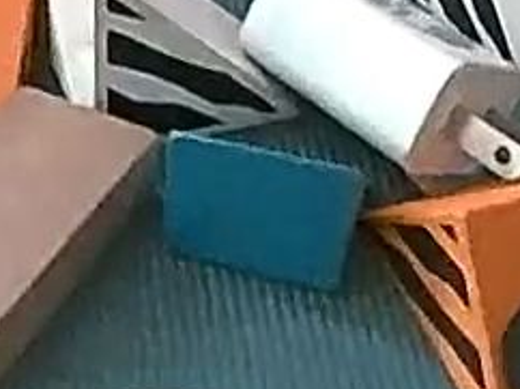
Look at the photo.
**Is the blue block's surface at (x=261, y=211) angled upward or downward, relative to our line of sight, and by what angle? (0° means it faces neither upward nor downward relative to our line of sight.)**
33 degrees down.

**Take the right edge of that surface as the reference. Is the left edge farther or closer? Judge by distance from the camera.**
Farther.

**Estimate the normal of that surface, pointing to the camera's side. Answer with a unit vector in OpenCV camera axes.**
(-0.21, 0.52, -0.82)

